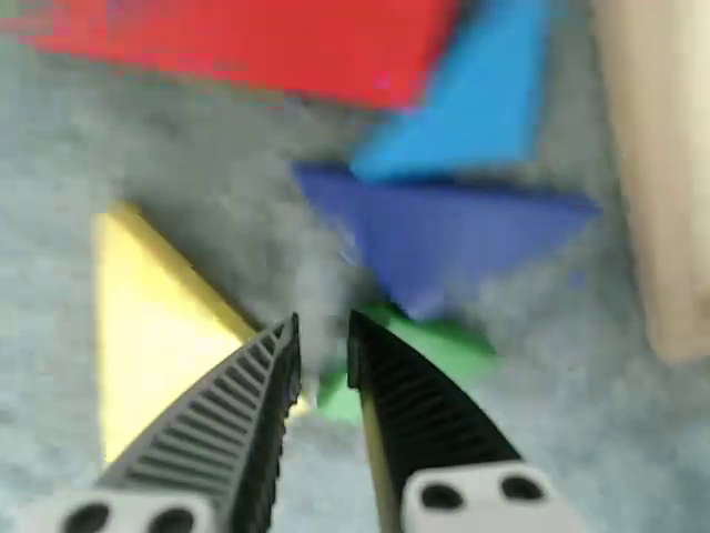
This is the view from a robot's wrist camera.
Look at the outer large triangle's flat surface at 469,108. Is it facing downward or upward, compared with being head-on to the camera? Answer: down
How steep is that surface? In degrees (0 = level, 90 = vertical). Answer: 3 degrees
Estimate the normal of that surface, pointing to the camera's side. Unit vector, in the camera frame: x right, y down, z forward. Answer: (0.07, 0.52, -0.85)
